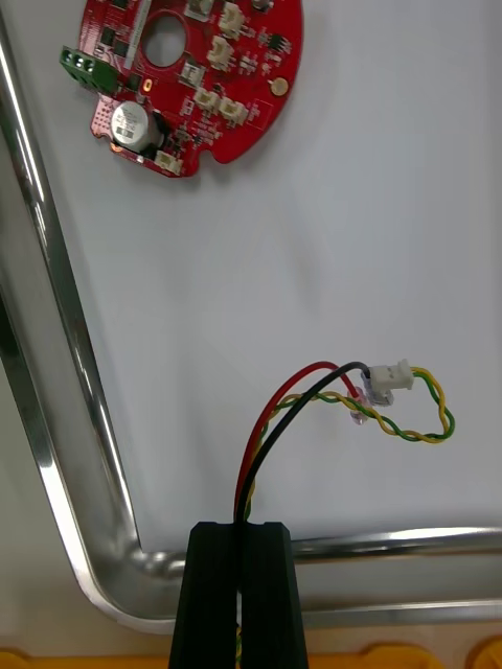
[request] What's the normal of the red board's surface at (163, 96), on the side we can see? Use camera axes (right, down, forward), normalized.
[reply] (-0.23, 0.17, -0.96)
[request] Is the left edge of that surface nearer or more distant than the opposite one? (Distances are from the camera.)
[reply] more distant
